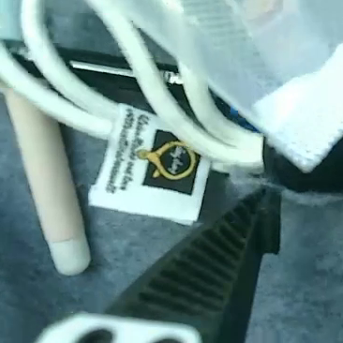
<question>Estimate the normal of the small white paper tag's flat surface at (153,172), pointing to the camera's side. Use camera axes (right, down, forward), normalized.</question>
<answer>x=0.05, y=0.13, z=-0.99</answer>
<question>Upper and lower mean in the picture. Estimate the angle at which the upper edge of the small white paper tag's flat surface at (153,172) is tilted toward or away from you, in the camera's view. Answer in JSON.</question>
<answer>{"direction": "toward", "degrees": 7}</answer>
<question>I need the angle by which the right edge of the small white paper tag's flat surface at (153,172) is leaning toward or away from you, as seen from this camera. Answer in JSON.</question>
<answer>{"direction": "away", "degrees": 1}</answer>
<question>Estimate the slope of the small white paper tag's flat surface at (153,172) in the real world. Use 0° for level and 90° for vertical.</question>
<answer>33 degrees</answer>
